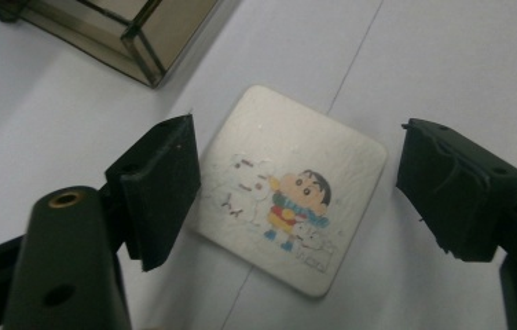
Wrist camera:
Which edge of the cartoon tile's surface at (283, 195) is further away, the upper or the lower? upper
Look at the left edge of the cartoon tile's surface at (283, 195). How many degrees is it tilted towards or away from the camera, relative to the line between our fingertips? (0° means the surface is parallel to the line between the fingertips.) 1° away
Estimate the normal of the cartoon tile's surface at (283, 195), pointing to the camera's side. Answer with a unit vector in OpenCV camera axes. (-0.08, -0.24, -0.97)
